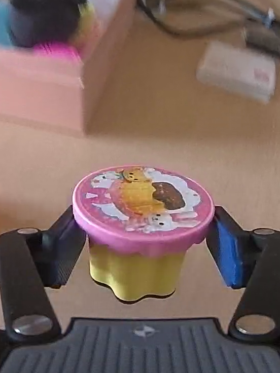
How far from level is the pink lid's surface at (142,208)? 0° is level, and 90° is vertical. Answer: 18°
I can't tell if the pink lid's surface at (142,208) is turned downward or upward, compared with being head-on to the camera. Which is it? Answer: Up
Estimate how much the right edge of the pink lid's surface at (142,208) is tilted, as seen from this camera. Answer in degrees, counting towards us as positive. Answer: -7
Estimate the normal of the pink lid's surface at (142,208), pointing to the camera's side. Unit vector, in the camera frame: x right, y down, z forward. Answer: [0.07, -0.83, -0.55]
